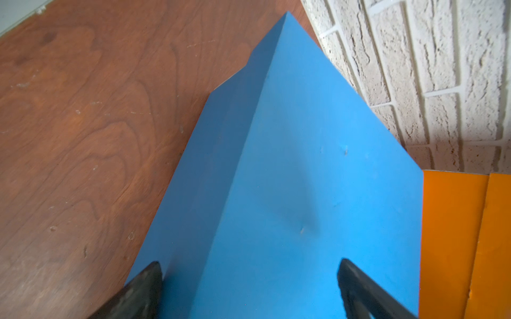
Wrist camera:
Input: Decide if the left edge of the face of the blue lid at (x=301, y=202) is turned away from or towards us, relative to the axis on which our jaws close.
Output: Towards us
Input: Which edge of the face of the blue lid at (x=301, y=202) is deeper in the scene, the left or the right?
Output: The right edge
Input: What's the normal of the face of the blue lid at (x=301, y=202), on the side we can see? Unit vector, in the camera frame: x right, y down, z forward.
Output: [0.52, -0.08, -0.85]
